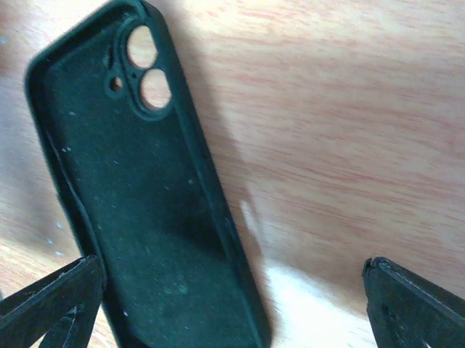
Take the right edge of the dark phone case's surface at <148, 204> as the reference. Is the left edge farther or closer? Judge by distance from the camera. Farther.
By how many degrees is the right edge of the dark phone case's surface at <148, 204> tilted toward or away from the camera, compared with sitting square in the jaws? 21° toward.
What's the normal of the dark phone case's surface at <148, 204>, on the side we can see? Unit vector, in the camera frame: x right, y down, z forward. (-0.36, 0.16, -0.92)
